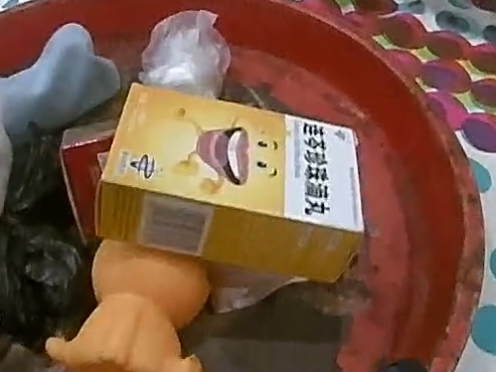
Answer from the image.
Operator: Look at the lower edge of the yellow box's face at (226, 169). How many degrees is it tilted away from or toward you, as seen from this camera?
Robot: 40° toward
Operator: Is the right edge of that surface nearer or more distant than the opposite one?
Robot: more distant
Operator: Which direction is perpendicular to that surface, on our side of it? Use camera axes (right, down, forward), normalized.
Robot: (0.24, -0.61, -0.76)
